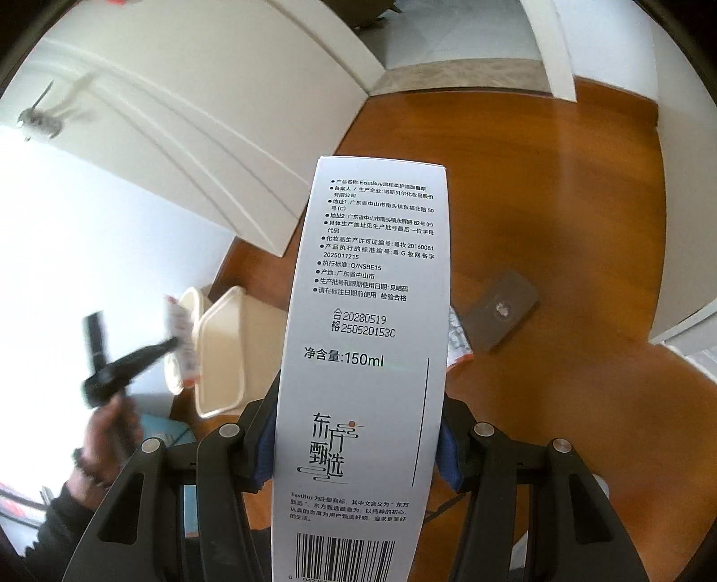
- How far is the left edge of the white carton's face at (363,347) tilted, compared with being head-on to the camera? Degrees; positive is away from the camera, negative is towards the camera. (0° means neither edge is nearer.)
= 1
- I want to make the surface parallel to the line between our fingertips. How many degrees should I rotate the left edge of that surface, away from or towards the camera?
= turn it 3 deg towards the camera
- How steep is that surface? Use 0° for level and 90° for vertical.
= 34 deg
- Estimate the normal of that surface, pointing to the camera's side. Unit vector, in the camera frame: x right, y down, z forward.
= (-0.03, -0.28, -0.96)
